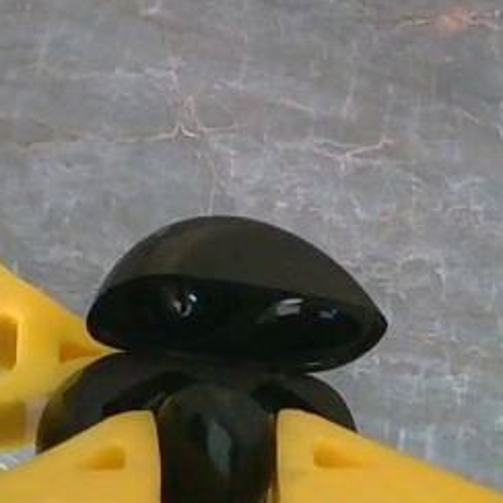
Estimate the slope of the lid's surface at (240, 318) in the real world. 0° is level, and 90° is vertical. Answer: 45 degrees
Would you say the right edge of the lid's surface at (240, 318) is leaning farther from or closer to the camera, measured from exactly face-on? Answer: farther from the camera
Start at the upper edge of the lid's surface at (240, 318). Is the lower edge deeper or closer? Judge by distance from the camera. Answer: deeper
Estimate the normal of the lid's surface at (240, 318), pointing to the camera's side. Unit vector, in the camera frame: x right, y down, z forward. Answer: [0.17, 0.64, -0.75]
